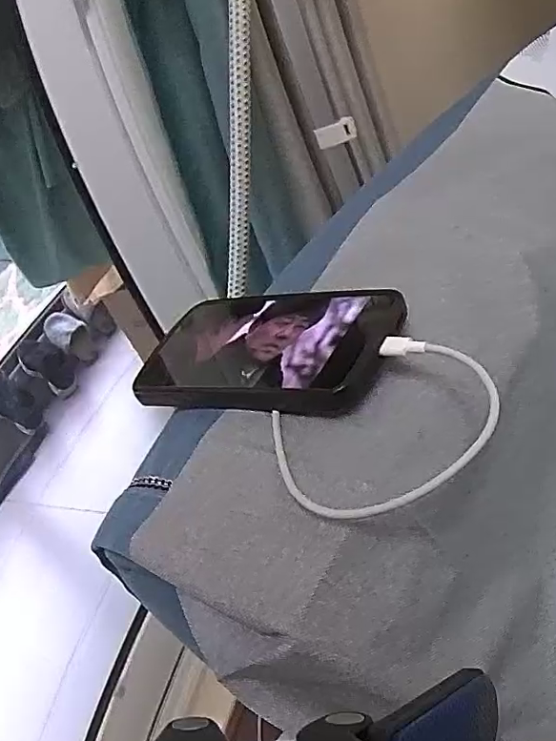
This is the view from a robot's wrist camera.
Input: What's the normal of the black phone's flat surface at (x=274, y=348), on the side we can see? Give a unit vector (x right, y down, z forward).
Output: [-0.43, -0.73, -0.54]
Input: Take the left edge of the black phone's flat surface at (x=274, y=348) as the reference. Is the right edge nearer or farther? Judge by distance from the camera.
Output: nearer
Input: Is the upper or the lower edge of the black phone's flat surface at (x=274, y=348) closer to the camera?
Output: the lower edge
